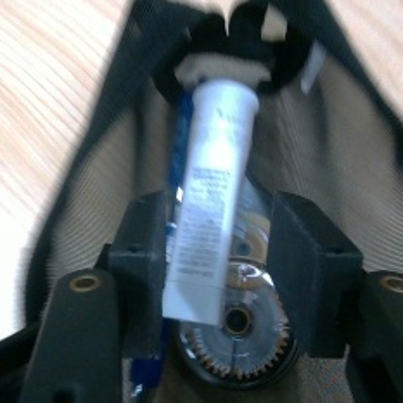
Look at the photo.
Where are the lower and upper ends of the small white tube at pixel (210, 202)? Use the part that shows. (189, 321) and (231, 80)
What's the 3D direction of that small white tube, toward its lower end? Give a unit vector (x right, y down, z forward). (-0.17, 0.94, -0.29)
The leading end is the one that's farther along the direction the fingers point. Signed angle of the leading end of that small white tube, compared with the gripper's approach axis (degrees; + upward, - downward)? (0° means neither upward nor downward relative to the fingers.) 56
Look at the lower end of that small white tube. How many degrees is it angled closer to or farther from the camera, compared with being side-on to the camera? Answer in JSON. {"direction": "closer", "degrees": 19}
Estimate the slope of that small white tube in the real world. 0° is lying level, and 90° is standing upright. 1 degree
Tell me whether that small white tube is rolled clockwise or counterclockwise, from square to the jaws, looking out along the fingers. CW
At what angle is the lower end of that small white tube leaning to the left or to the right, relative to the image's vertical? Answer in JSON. {"direction": "left", "degrees": 10}
